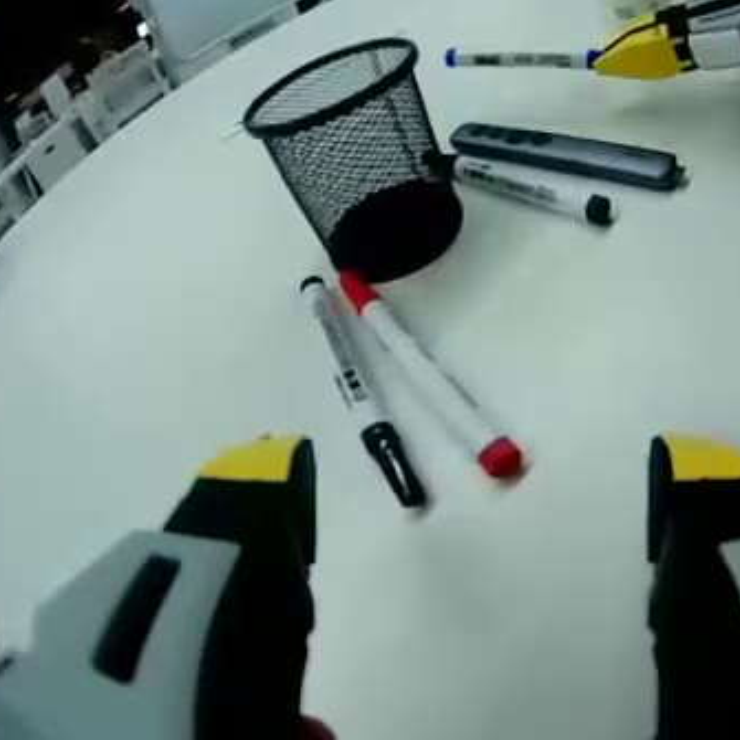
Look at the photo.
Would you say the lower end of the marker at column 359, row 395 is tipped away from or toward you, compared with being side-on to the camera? Toward.
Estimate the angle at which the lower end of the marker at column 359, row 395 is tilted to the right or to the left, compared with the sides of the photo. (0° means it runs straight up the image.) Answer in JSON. {"direction": "right", "degrees": 25}
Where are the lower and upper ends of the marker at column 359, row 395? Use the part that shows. column 418, row 508 and column 308, row 277
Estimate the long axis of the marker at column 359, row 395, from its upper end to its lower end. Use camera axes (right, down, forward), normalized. [0.35, 0.71, -0.61]
